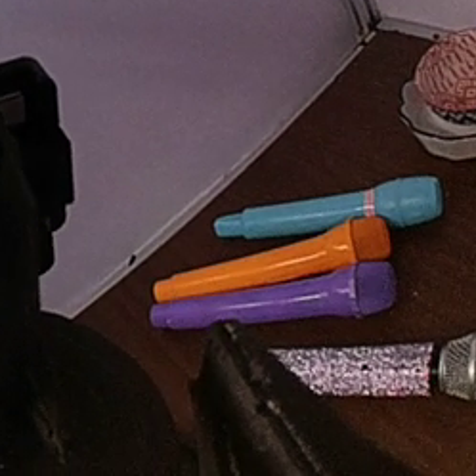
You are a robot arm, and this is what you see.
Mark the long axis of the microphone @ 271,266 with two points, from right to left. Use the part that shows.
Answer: 388,232 and 153,293
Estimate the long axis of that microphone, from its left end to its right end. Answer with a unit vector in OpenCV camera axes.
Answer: (0.91, -0.23, -0.36)
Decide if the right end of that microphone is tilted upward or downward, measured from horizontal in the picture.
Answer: Upward.
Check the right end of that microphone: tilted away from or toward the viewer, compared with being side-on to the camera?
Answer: Toward the viewer.
